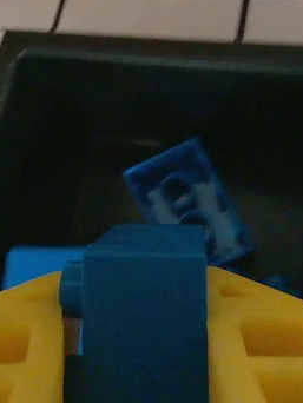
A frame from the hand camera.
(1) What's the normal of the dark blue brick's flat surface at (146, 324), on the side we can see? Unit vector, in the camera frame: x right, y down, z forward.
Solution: [0.00, 0.20, -0.98]
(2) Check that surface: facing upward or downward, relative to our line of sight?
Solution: downward
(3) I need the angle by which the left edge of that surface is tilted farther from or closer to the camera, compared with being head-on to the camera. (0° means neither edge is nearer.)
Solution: farther from the camera by 1°
